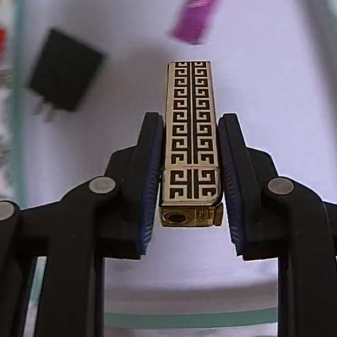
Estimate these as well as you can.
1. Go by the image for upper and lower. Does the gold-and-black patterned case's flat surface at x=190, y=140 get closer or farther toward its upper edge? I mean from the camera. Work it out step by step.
Normal (right, down, forward): (-0.05, -0.60, -0.80)
Result: Farther.
